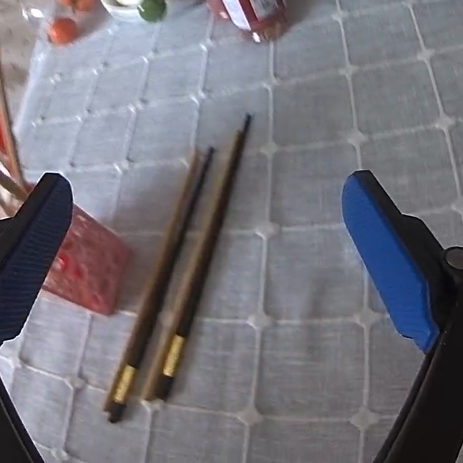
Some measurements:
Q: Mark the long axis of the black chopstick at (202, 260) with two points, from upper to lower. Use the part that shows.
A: (248, 113) and (152, 402)
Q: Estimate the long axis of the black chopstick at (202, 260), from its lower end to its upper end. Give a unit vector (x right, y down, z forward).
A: (0.27, -0.92, 0.27)
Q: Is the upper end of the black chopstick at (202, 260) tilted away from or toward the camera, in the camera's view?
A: Away from the camera.
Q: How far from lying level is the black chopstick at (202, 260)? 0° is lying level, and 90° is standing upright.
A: 2 deg.
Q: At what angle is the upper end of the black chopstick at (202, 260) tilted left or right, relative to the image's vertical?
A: Right by 18 deg.
